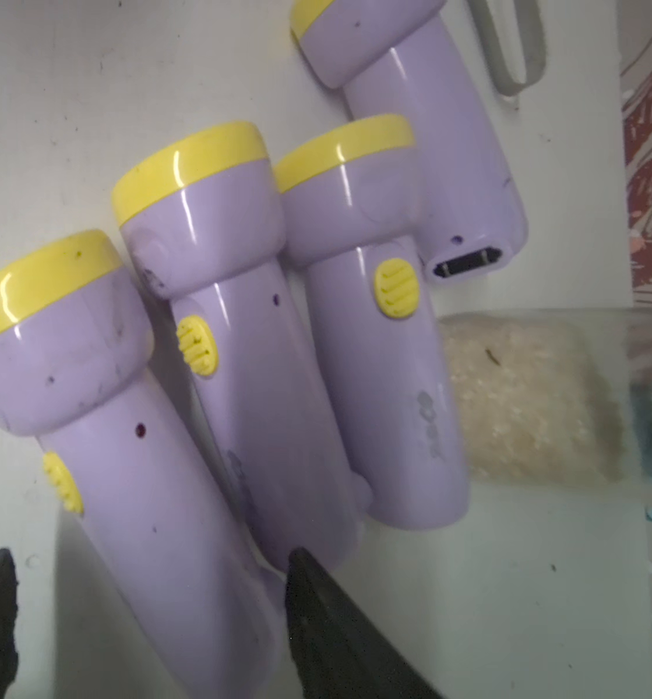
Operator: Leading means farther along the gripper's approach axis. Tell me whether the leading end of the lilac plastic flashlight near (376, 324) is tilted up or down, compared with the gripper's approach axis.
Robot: up
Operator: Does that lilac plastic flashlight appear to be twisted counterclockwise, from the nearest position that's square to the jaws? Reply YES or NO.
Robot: YES
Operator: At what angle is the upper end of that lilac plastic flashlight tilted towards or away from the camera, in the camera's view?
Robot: 9° towards
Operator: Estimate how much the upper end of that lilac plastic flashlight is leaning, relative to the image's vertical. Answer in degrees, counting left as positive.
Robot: 12
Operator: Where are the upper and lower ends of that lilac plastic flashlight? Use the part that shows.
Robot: (334, 129) and (420, 529)
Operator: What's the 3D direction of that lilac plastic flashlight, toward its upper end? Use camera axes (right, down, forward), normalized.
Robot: x=-0.21, y=-0.96, z=-0.17
